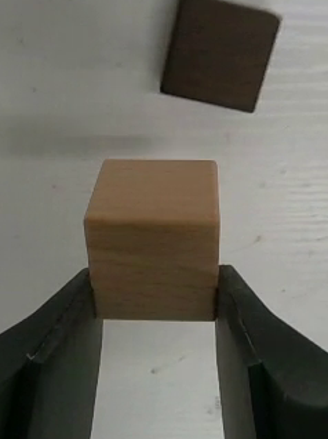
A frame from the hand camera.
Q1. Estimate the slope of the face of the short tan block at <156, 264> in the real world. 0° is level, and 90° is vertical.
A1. 5 degrees

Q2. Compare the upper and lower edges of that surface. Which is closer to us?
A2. upper

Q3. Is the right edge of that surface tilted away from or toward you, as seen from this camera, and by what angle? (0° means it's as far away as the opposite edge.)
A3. toward by 5 degrees

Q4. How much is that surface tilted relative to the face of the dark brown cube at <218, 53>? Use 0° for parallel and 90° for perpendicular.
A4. 7 degrees

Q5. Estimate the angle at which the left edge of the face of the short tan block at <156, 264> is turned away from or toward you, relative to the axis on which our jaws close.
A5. away by 2 degrees

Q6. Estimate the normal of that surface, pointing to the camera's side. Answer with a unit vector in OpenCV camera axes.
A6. [-0.07, 0.48, -0.88]

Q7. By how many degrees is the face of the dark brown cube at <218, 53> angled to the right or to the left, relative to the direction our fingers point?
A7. right by 4 degrees

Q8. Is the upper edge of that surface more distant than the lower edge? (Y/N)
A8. N

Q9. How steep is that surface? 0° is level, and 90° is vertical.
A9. 1 degree

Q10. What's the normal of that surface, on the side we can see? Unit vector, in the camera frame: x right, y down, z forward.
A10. [0.04, 0.44, -0.90]

